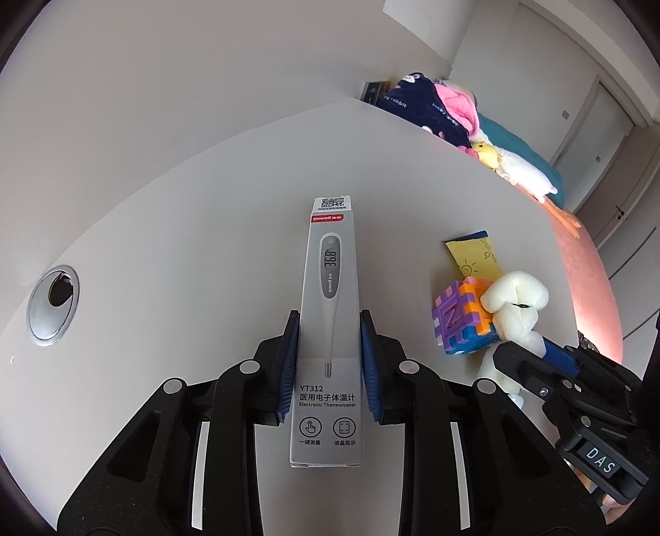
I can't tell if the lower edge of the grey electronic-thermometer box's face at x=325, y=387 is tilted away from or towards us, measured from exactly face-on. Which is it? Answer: Towards
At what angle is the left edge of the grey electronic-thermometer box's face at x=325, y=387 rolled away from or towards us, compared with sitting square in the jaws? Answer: Away by 2°
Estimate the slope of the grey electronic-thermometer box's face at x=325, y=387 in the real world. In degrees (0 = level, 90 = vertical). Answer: 15°
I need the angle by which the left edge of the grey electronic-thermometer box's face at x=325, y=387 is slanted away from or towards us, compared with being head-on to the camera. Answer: Away by 2°
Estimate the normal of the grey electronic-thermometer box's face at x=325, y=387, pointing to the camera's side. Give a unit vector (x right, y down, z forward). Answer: [-0.02, -0.60, -0.80]
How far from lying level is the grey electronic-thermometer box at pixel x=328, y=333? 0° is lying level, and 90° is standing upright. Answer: 1°
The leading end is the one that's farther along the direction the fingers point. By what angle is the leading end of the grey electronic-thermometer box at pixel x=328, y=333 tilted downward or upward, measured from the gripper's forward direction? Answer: Up by 36°
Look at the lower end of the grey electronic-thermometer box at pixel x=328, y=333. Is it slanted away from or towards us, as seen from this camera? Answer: Towards
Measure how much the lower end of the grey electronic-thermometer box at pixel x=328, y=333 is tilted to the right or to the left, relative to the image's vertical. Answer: Left by 1°
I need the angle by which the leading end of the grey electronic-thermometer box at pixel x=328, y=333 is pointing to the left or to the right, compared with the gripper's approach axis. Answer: Right by 1°
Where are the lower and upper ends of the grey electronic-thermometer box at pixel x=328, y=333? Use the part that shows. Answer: x=326, y=467 and x=331, y=196
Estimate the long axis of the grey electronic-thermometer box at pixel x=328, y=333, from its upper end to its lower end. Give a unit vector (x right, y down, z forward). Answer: [-0.01, 0.79, -0.61]
